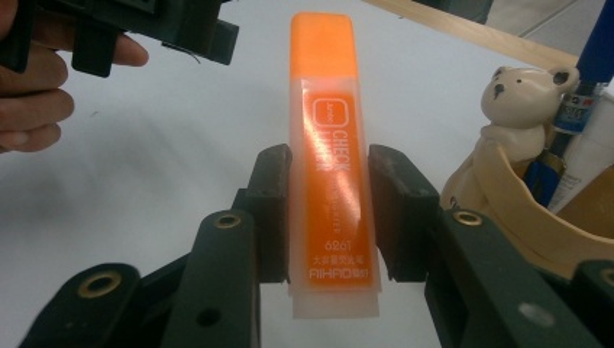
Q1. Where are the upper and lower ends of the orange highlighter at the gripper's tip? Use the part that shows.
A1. column 323, row 10 and column 337, row 317

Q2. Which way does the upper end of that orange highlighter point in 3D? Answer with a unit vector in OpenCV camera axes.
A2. x=-0.02, y=-0.95, z=0.30

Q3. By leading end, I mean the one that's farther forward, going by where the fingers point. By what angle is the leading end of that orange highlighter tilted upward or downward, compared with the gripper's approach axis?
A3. upward by 55 degrees

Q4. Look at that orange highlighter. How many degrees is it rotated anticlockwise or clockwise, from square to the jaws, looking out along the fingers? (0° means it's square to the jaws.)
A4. anticlockwise by 2 degrees

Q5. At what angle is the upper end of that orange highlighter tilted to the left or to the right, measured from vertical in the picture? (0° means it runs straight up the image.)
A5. to the left by 3 degrees

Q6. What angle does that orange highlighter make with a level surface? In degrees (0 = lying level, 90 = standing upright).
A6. 24 degrees

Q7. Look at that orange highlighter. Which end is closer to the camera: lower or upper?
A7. the lower end

